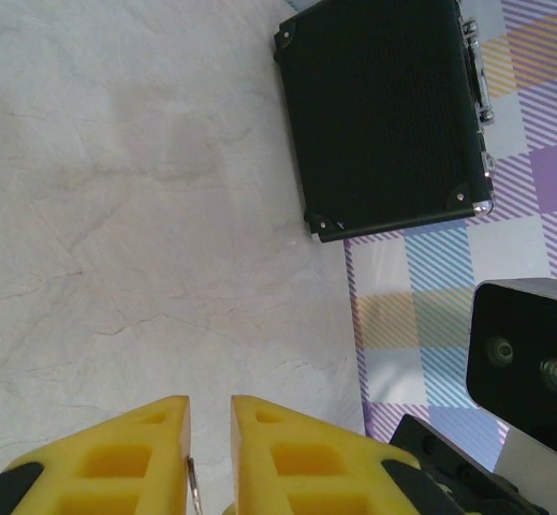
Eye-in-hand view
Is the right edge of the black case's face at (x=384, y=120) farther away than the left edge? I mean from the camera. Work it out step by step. Normal (right, down, forward): [-0.51, 0.12, -0.85]
Result: No.
